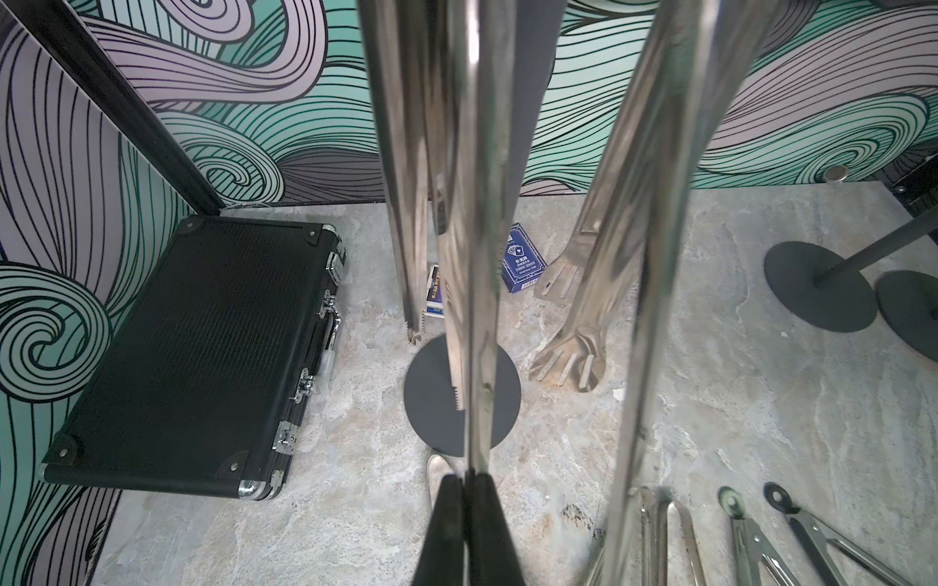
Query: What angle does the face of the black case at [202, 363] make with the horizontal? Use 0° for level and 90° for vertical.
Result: 1°.
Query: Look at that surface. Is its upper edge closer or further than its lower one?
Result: Further.
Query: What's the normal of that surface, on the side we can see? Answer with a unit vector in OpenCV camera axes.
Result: x=0.01, y=-0.48, z=-0.88
